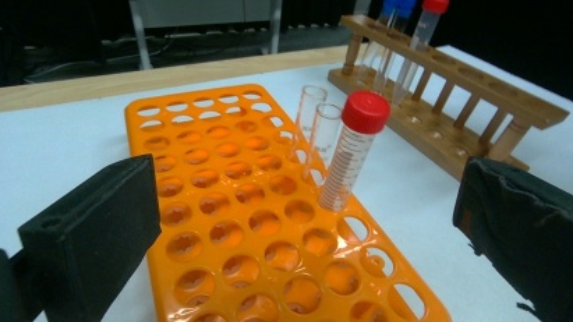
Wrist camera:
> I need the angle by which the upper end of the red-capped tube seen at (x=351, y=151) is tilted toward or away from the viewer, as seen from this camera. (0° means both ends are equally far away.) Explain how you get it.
Ends: upper (x=374, y=92); lower (x=328, y=209)
Axis, lower to upper (right, down, forward): (0.14, -0.70, -0.70)
Result: Toward the viewer by 42 deg.
